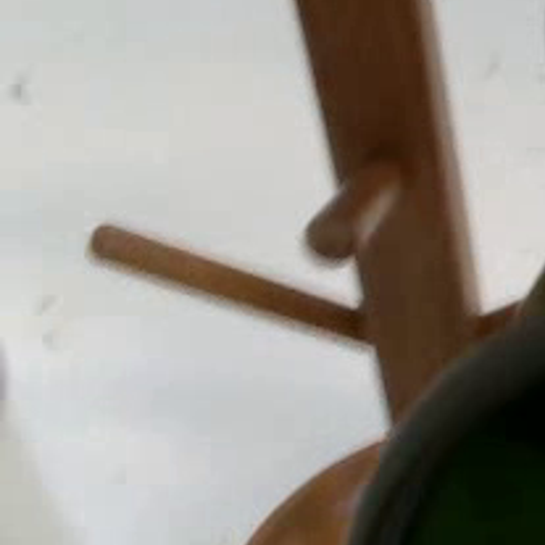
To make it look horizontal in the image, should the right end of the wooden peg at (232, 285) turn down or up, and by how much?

Turn it 18 degrees up.

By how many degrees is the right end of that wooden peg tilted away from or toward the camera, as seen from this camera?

6 degrees away from the camera.

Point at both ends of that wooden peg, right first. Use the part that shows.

(366, 328) and (89, 240)

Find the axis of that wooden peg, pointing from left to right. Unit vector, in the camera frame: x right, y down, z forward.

(0.93, 0.33, 0.12)

